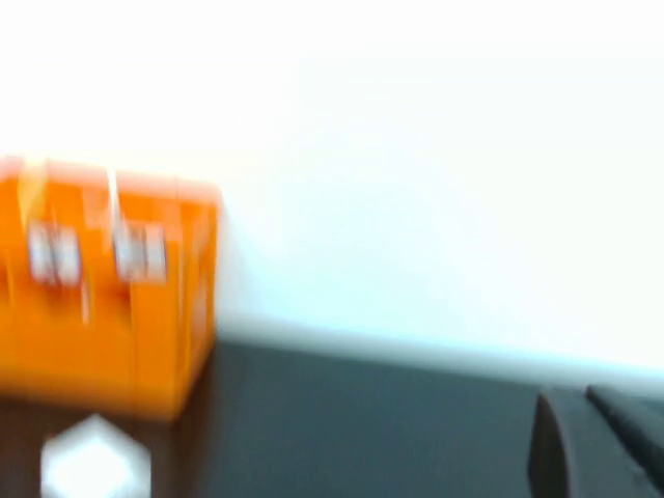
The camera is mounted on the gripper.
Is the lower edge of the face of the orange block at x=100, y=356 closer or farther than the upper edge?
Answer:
Farther.
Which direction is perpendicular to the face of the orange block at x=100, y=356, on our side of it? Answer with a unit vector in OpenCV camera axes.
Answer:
(-0.06, 0.39, -0.92)
